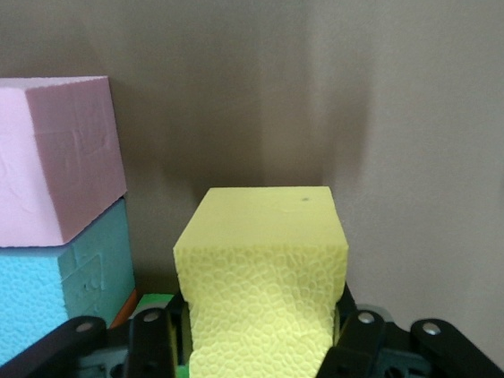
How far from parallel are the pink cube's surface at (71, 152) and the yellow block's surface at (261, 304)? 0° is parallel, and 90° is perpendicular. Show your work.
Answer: Normal (right, down, forward): (0.99, -0.01, -0.12)
Other normal: (-0.08, 0.33, -0.94)
Result: 88°
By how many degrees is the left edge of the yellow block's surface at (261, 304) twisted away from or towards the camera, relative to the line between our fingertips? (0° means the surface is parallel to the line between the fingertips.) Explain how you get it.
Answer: Normal (right, down, forward): (-0.08, 0.33, -0.94)
Line between the fingertips: (0.99, -0.02, -0.11)
Result: towards by 1°
